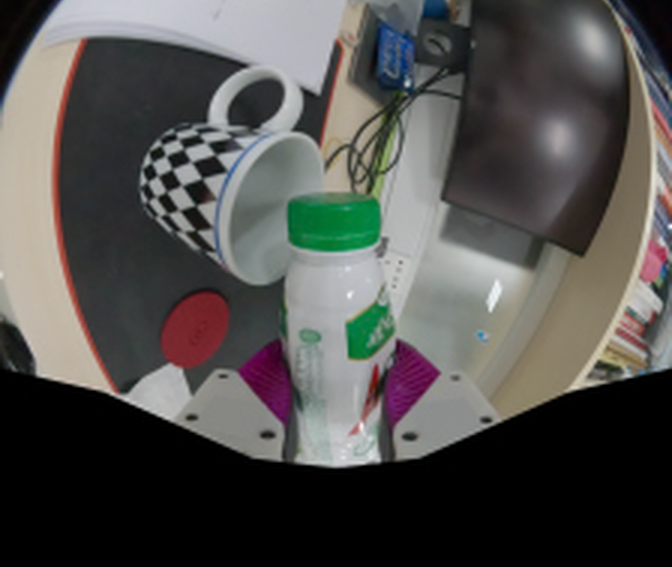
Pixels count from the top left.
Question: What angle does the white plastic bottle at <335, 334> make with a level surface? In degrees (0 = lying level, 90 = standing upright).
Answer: 17 degrees

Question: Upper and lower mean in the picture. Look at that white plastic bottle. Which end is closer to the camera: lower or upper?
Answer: upper

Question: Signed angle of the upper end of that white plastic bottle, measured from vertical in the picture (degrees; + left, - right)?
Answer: 2

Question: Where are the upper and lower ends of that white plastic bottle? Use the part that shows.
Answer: <331, 195> and <340, 466>

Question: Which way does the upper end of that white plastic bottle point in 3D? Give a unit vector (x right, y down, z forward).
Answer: [-0.03, -0.95, -0.32]

